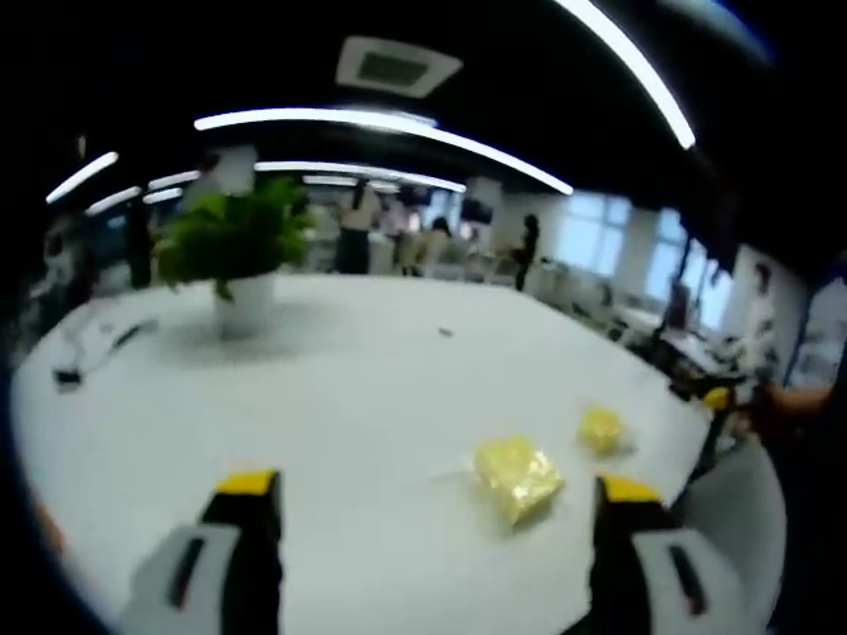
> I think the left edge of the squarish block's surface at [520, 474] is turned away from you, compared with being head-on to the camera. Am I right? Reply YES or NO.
NO
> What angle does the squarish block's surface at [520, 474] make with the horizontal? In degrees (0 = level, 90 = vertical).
5 degrees.
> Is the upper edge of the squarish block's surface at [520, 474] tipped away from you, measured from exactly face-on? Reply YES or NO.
YES
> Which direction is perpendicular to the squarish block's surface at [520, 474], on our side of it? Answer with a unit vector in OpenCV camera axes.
(0.10, -0.91, -0.39)
